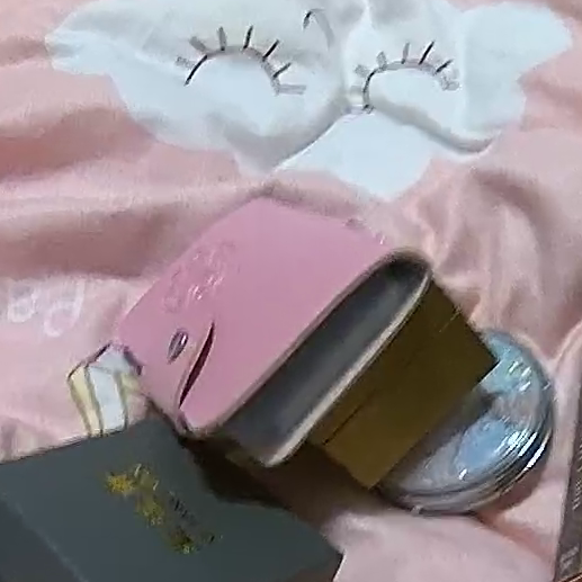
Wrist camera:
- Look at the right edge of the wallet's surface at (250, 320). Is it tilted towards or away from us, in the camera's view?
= Towards us
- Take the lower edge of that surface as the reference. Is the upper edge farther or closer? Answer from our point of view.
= Farther
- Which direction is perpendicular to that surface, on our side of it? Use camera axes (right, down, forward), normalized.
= [-0.58, -0.67, -0.46]
